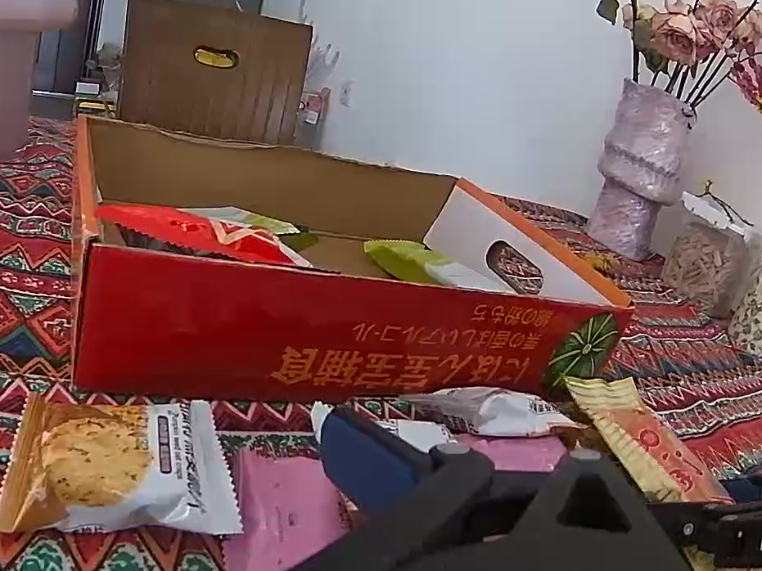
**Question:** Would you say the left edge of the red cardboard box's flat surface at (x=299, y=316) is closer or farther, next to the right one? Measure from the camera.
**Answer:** Closer

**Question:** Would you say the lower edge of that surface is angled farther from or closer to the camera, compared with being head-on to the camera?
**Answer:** Farther from the camera

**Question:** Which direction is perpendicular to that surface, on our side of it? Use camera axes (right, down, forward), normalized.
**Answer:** [0.41, 0.52, -0.75]

